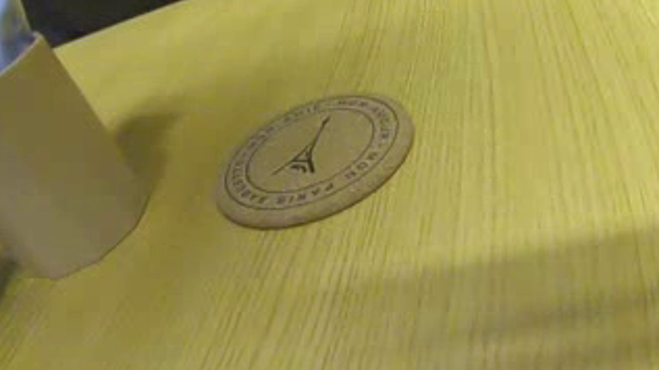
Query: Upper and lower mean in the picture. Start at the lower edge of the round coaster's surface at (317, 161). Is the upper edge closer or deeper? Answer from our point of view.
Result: deeper
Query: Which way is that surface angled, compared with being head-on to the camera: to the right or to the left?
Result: left
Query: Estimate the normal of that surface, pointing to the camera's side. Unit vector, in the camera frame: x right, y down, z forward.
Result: (-0.38, -0.72, -0.58)
